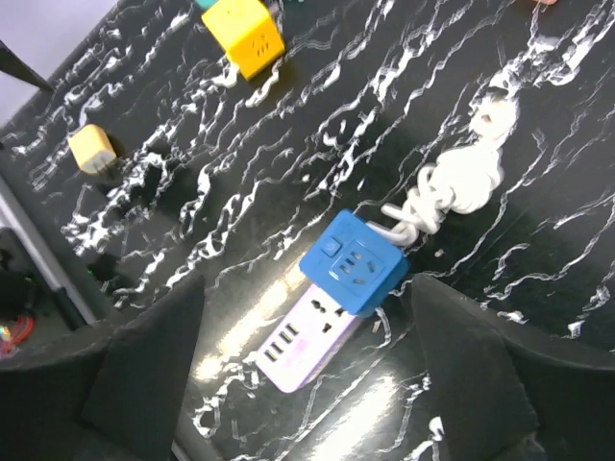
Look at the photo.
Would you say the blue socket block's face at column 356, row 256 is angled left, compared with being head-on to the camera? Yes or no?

yes

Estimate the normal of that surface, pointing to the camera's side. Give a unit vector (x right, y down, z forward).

(-0.31, -0.25, -0.92)

